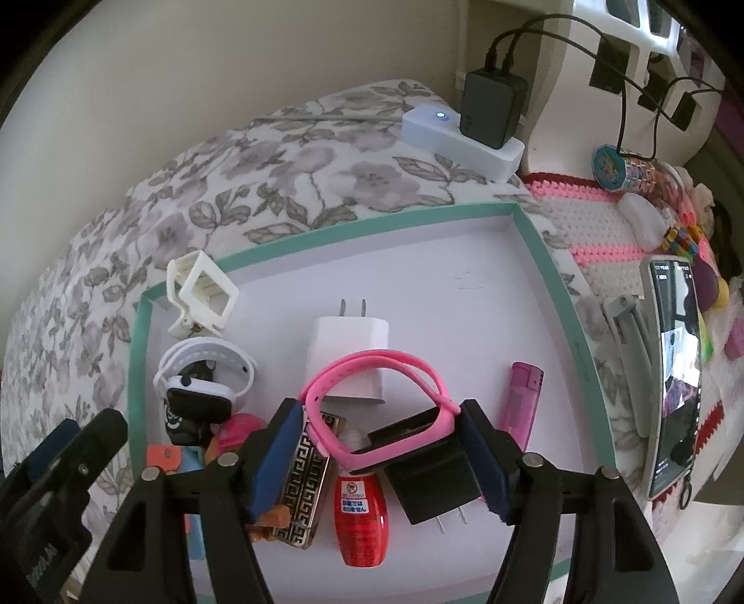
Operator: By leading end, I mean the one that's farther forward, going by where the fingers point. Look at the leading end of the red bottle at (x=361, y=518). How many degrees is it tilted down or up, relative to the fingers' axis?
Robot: up by 55°
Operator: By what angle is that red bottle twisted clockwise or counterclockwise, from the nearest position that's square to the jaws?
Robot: counterclockwise by 6°
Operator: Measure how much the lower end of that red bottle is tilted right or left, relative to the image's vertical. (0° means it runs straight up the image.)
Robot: right by 6°
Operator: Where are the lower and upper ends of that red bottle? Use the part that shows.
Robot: (x=366, y=567) and (x=356, y=469)
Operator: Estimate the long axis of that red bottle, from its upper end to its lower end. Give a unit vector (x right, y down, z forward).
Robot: (0.08, 0.90, -0.43)
